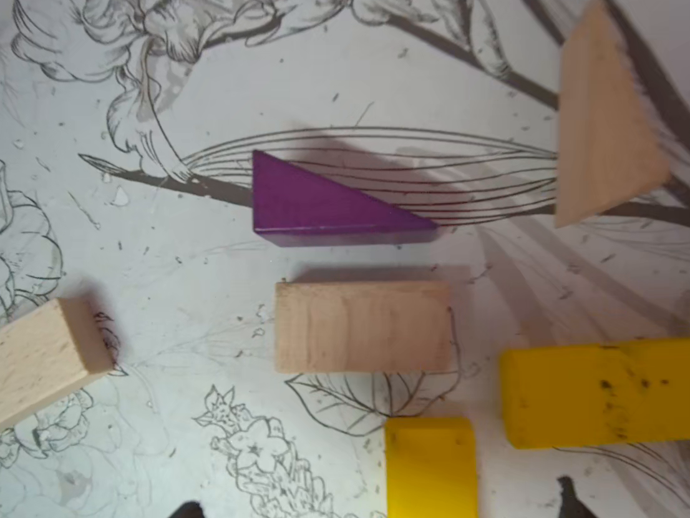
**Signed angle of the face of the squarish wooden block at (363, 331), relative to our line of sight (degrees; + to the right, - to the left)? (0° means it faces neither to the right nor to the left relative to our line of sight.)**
-3

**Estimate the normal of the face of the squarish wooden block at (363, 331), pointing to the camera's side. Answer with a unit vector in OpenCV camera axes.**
(-0.10, -0.16, -0.98)

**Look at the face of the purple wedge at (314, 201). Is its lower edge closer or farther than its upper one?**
Closer.

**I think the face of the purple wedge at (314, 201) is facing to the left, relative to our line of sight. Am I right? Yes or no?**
Yes.

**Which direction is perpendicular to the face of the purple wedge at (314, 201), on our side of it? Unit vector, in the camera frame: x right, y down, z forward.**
(-0.12, -0.13, -0.98)

